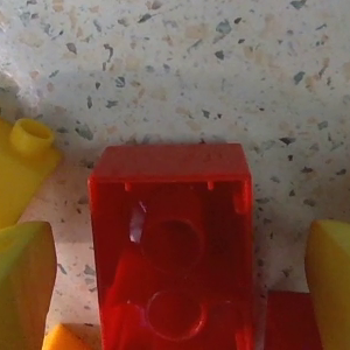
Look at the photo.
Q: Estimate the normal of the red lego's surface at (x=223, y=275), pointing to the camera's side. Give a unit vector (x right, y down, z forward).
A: [-0.03, 0.37, -0.93]
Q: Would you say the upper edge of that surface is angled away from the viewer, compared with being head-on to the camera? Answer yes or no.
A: No.
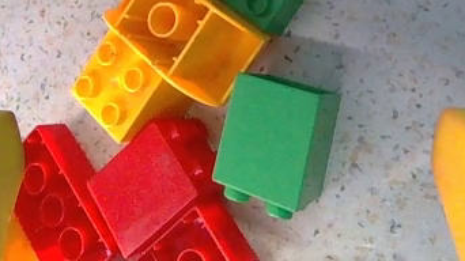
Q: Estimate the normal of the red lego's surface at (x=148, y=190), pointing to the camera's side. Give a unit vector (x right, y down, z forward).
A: [-0.39, 0.04, -0.92]
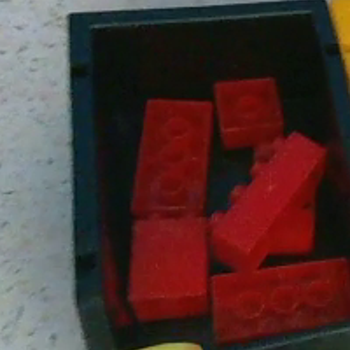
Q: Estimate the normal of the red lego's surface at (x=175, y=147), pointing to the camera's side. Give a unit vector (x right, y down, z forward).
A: [-0.03, -0.42, -0.90]
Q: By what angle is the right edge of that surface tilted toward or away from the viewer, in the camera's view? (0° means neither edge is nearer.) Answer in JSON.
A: {"direction": "toward", "degrees": 2}
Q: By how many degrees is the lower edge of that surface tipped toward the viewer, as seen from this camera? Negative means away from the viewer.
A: 27
